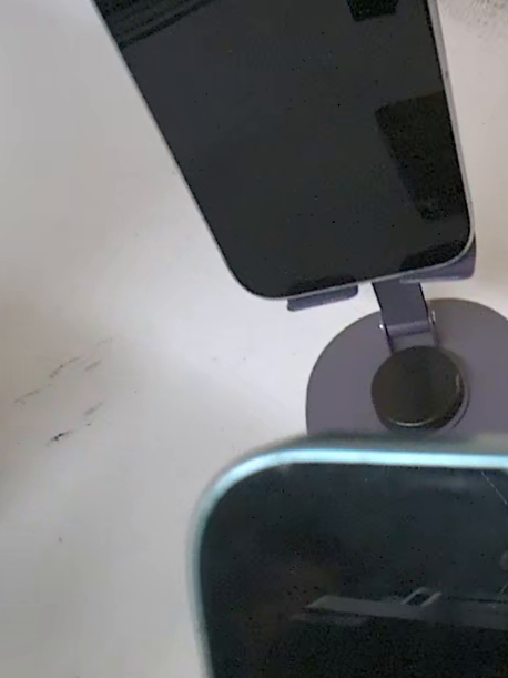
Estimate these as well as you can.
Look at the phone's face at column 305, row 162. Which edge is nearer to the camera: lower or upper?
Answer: Upper
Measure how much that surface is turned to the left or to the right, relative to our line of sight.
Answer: Left by 3 degrees
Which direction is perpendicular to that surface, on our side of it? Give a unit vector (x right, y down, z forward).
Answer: [-0.08, 0.66, -0.75]
